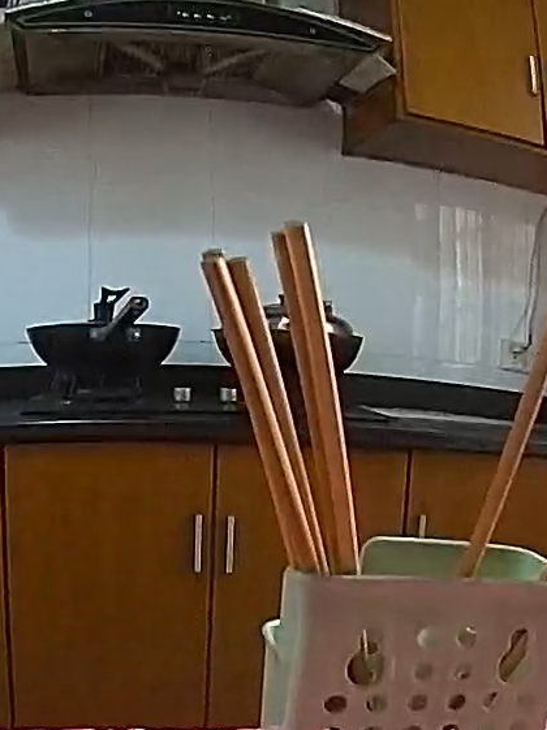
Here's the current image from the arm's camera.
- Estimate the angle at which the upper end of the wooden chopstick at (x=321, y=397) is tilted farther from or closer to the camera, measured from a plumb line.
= closer by 29 deg
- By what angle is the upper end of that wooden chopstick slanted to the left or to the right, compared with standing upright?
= left by 12 deg
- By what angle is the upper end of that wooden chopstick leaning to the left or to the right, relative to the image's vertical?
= left by 10 deg
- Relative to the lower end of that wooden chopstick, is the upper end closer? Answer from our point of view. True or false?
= true
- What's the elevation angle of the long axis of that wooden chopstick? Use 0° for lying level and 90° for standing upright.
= 59 deg
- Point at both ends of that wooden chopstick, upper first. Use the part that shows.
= (x=286, y=223) and (x=347, y=574)
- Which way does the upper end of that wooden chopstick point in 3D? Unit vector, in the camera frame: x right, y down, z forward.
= [-0.17, -0.87, -0.46]
